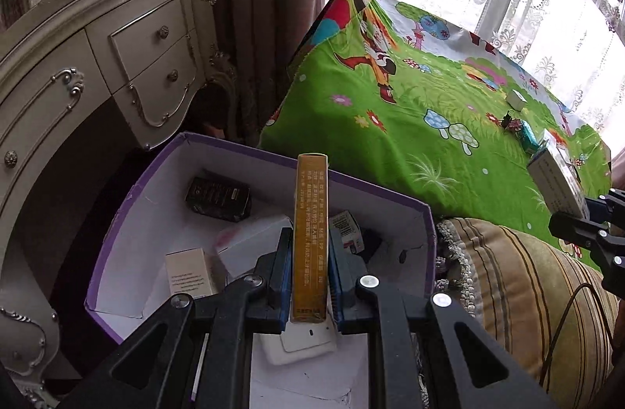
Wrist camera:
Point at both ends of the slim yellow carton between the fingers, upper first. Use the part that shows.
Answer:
x=312, y=153 and x=307, y=323
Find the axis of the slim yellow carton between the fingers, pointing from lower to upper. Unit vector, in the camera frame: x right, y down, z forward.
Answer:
x=0.02, y=-0.96, z=0.29
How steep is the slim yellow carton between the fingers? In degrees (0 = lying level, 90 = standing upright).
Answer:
10°
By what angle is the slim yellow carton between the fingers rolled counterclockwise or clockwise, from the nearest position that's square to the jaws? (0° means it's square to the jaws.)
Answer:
2° CW
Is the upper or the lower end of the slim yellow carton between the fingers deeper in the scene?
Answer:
Upper
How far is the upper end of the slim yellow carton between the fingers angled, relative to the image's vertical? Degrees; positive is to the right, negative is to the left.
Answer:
2
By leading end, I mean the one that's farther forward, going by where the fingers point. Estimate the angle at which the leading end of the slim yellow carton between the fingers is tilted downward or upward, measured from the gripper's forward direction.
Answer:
50° up
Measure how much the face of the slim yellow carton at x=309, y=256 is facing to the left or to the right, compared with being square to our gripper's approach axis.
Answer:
2° left
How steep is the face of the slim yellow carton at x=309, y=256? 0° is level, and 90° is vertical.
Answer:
13°
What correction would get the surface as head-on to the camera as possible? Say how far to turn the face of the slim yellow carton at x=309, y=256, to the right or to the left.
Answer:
Turn it 1° right
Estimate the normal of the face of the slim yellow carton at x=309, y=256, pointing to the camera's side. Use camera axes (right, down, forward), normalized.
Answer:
x=0.00, y=-0.29, z=-0.96
